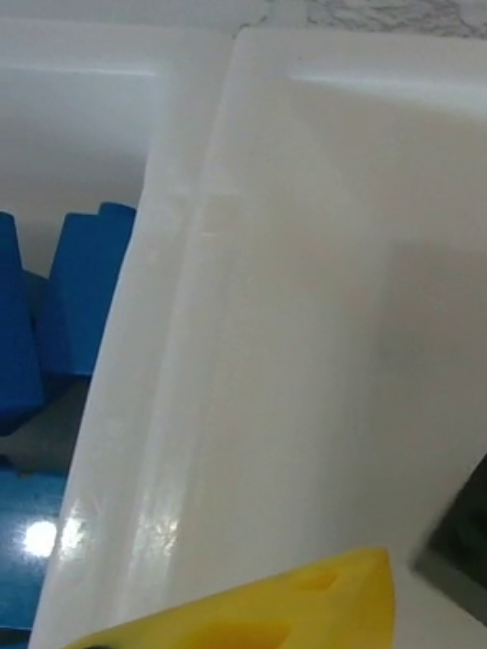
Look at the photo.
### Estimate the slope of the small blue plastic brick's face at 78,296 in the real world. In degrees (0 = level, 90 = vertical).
2 degrees

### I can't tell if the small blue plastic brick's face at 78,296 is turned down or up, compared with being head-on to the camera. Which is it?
up

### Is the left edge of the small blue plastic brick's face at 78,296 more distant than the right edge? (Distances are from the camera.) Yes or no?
yes

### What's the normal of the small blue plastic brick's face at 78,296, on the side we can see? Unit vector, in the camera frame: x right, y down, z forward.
x=-0.40, y=-0.27, z=-0.88

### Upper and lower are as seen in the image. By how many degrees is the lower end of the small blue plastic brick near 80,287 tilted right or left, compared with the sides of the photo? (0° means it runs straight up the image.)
14 degrees left

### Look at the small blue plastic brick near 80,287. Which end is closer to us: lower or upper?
lower

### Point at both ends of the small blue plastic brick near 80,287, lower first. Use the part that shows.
58,375 and 101,201

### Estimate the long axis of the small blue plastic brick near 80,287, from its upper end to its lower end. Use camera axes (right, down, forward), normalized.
x=-0.16, y=0.96, z=-0.21

